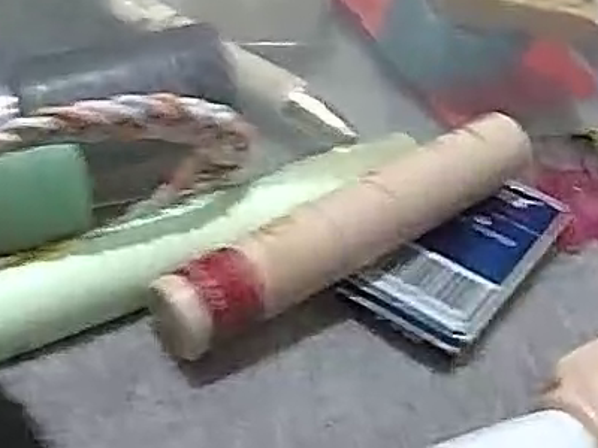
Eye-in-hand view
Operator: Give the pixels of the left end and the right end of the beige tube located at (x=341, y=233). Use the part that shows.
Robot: (x=156, y=333) and (x=525, y=133)
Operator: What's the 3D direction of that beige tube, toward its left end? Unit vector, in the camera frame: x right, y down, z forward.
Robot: [-0.78, 0.41, -0.47]
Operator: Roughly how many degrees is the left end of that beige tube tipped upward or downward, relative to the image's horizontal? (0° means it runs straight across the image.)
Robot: 28° down
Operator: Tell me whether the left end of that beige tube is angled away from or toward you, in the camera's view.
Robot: Toward
